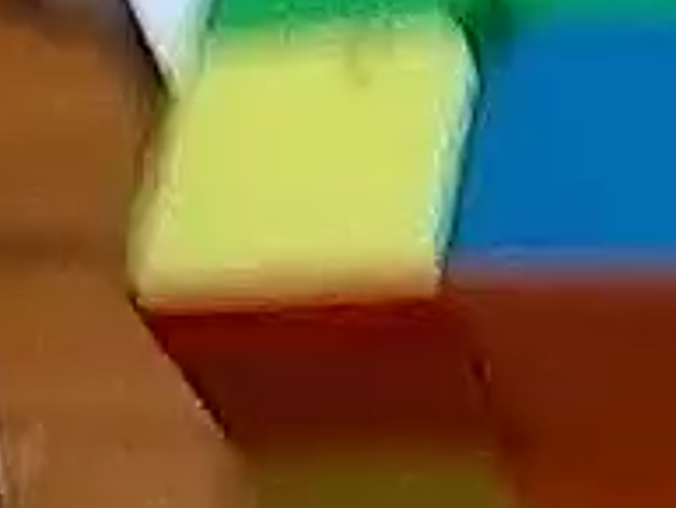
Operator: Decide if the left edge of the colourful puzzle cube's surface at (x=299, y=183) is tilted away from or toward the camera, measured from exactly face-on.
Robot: away
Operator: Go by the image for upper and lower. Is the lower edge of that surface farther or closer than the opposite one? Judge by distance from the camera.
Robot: closer
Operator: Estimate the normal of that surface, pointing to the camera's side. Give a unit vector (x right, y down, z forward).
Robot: [-0.31, -0.56, -0.77]
